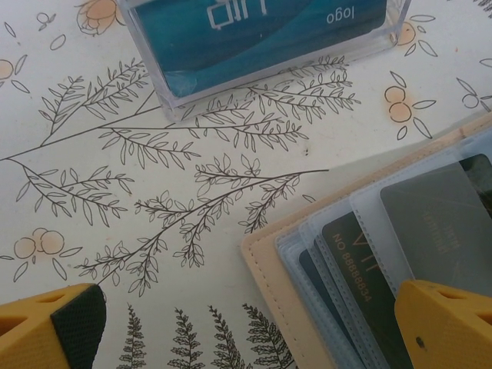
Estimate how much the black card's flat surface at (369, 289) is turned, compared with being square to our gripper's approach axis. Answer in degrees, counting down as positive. -31
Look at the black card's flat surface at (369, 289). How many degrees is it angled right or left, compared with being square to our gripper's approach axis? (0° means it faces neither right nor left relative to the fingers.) 9° left
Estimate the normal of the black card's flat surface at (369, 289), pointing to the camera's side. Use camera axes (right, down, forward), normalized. (-0.15, -0.10, -0.98)
